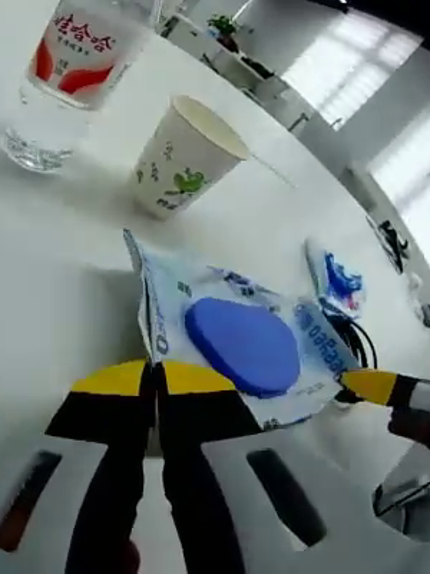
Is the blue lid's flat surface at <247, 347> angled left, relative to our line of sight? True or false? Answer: false
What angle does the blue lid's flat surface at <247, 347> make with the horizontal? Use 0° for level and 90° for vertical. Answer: 4°
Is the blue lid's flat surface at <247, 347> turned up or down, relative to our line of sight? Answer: up
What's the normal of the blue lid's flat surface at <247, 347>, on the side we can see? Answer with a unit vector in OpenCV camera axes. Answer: [0.64, -0.53, -0.56]
